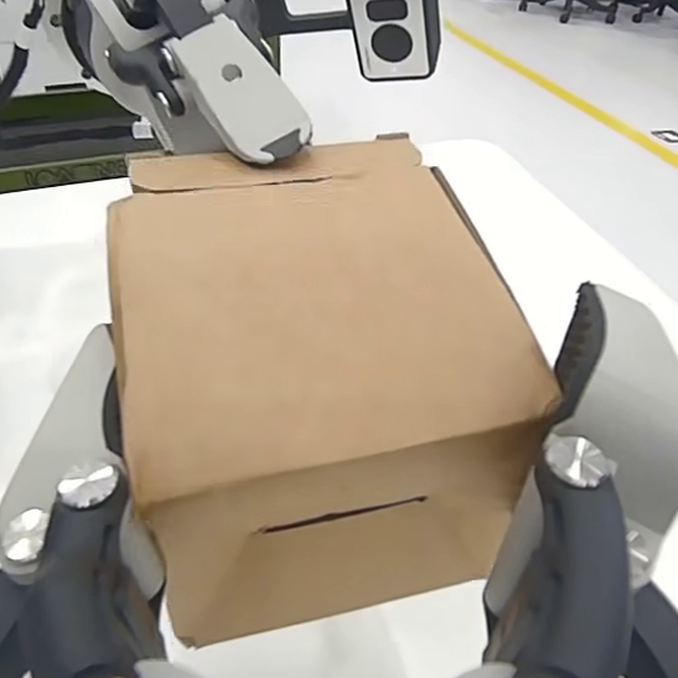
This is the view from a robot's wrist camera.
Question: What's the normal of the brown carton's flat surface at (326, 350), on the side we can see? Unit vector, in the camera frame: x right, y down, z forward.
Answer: x=0.04, y=-0.55, z=-0.83

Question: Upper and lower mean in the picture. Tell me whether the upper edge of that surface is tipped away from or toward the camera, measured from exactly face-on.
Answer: away

